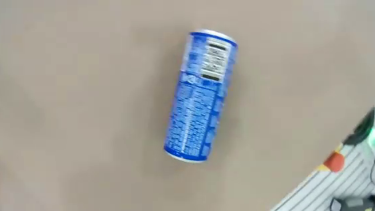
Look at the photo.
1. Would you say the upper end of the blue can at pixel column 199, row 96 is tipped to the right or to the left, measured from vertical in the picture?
to the right
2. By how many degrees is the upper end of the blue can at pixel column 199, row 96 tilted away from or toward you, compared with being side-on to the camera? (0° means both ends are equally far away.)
2° toward me
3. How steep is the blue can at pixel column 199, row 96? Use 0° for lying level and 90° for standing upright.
1°
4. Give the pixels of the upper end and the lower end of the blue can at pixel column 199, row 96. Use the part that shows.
column 214, row 31 and column 185, row 161
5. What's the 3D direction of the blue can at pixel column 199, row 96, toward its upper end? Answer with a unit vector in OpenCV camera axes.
x=0.21, y=-0.98, z=-0.08
